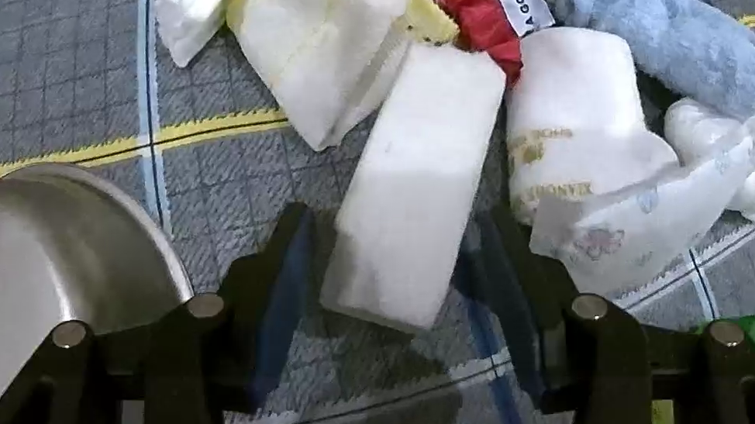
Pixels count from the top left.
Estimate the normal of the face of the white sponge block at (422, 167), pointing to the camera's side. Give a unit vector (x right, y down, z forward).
(0.05, -0.18, -0.98)
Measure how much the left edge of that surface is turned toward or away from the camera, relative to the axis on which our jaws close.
4° toward the camera
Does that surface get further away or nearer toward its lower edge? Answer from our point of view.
nearer
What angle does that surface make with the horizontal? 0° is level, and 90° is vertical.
4°
